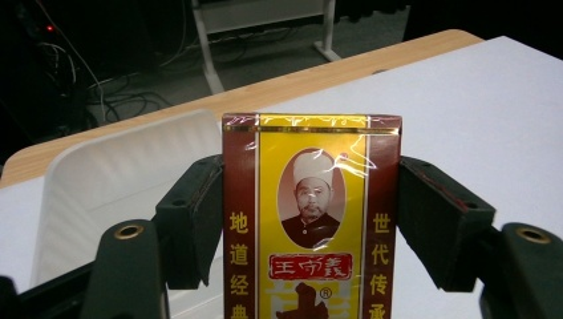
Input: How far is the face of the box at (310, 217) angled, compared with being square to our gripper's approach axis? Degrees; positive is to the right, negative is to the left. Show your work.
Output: Normal (right, down, forward): [0.00, 0.05, -1.00]
Fingers: [0.00, -0.30, 0.95]
Result: 0
